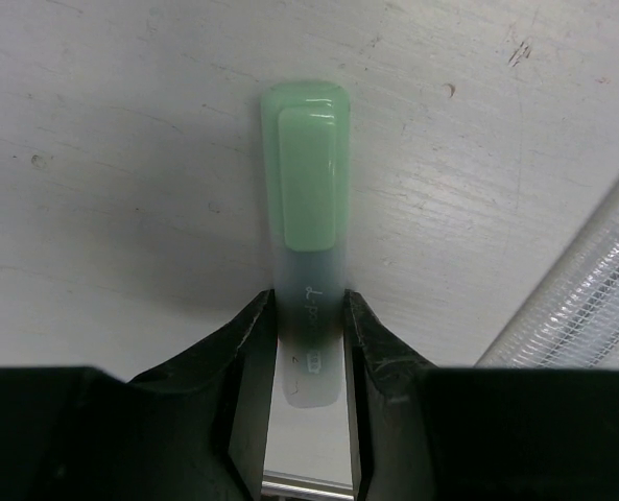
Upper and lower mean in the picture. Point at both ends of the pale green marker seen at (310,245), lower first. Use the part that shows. (315,406) and (305,81)
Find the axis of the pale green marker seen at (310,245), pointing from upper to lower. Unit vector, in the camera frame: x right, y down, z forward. x=0.03, y=0.85, z=0.52
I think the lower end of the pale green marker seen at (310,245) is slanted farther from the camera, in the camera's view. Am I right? yes
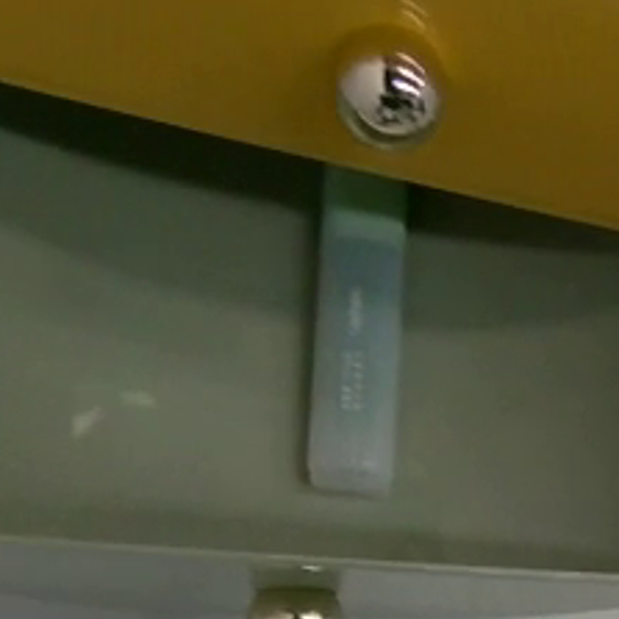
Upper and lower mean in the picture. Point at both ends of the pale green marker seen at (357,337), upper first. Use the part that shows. (369,175) and (345,493)
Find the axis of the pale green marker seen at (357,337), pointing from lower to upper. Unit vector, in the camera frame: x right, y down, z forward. x=0.10, y=-0.96, z=0.26
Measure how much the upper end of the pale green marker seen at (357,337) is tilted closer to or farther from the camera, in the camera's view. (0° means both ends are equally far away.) 14° farther
